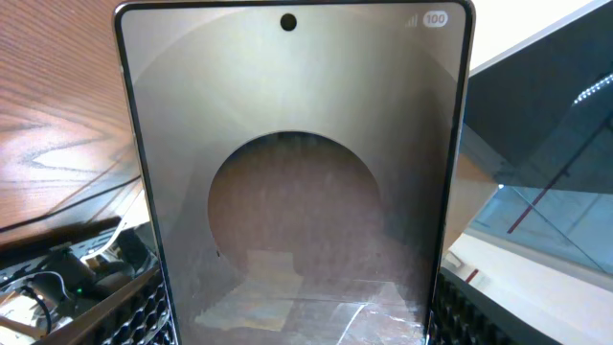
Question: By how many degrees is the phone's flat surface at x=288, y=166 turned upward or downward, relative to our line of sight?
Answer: down by 18 degrees

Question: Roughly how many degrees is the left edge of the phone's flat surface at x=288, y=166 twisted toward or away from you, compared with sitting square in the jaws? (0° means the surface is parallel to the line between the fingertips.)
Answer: away by 2 degrees

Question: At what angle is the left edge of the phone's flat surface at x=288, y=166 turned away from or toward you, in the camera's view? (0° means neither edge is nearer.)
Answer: away by 6 degrees

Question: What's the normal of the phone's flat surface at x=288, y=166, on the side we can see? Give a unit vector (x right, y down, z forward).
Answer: x=-0.04, y=0.32, z=-0.95

